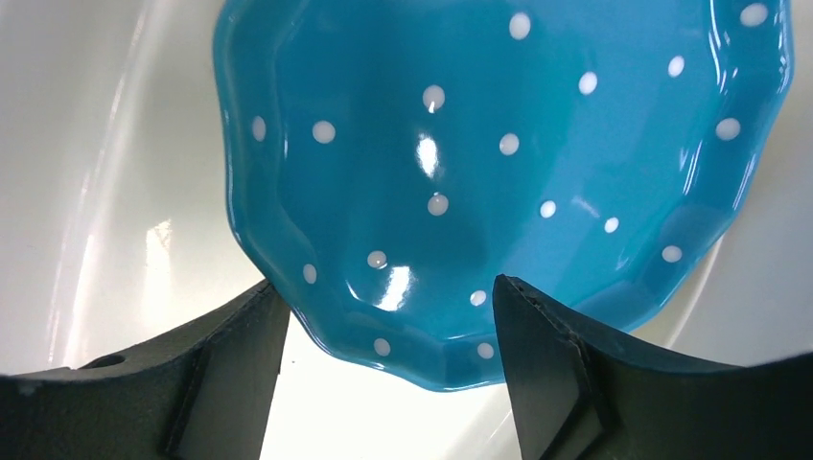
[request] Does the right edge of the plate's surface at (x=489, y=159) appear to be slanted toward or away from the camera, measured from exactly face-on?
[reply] away from the camera
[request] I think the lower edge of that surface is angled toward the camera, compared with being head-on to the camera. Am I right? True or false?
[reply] false
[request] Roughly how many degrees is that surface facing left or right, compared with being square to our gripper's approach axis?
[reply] 11 deg right
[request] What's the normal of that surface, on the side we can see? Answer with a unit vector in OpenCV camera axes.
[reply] [0.18, 0.37, -0.91]
